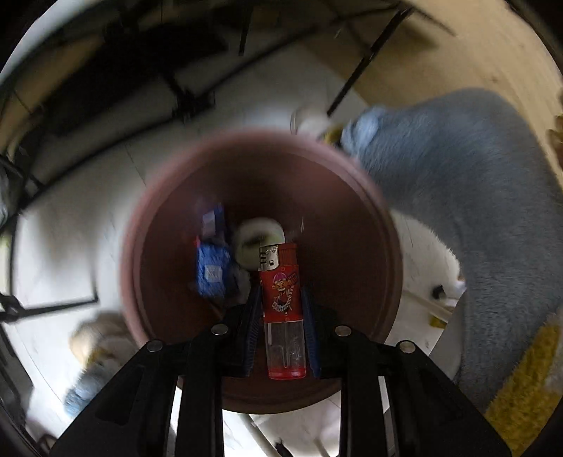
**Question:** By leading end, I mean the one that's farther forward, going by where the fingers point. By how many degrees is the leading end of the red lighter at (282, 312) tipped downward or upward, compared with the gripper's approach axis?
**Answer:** 56° upward

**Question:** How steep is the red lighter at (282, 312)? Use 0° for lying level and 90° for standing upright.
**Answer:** 12°

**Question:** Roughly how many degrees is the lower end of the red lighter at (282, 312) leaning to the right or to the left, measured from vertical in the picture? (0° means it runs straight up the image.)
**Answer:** 5° to the right

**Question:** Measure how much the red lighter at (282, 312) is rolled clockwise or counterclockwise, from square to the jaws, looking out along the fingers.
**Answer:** 6° counterclockwise

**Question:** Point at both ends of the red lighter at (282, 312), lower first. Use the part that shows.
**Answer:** (288, 379) and (277, 243)

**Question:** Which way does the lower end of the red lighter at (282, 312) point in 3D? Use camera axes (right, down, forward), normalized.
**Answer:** x=0.08, y=0.93, z=-0.35

